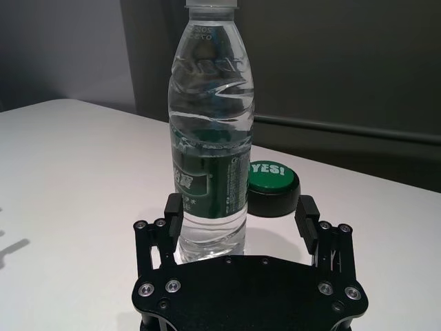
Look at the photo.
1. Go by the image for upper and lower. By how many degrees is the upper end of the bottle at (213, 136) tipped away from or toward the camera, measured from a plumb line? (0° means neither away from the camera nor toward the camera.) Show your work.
Ends: upper (209, 0); lower (216, 260)
Axis, lower to upper (right, down, forward): (-0.02, -0.92, -0.39)
Up: (0.00, -0.87, -0.50)
Result: 7° away
